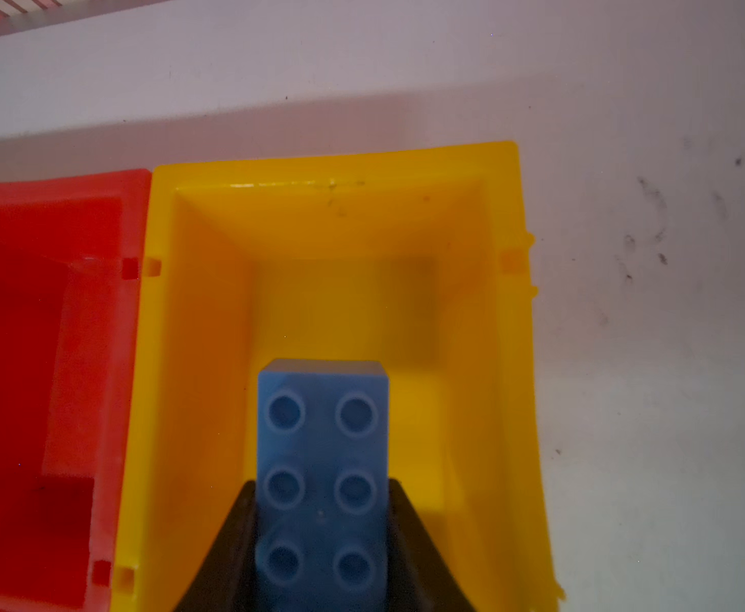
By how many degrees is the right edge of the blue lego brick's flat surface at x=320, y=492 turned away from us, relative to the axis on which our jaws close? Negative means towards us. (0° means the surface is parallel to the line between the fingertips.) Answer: -4
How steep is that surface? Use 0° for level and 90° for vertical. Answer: 8°
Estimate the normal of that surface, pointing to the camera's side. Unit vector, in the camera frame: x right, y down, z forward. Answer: (0.10, -0.08, -0.99)
